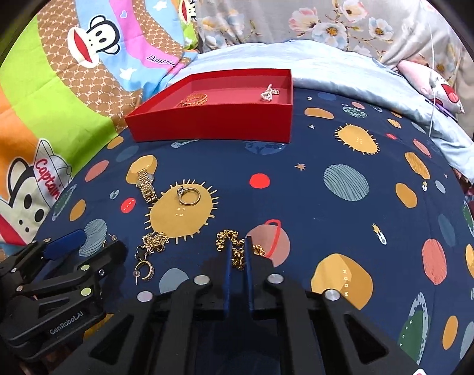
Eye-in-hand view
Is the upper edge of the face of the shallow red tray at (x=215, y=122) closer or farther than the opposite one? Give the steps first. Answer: Normal (right, down, forward): x=-0.24, y=0.74, z=-0.63
Result: Closer
